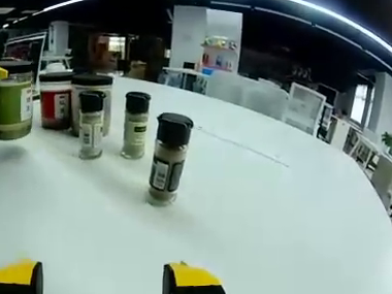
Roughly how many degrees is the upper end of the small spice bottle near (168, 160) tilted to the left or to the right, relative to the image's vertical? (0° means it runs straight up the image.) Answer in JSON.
{"direction": "right", "degrees": 11}

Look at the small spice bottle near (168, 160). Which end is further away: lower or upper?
Lower

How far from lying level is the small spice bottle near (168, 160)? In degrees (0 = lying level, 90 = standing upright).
87 degrees

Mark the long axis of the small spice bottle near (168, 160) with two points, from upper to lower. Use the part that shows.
(176, 113) and (158, 206)

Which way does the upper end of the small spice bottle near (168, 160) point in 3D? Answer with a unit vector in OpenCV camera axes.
x=0.21, y=-0.92, z=-0.32

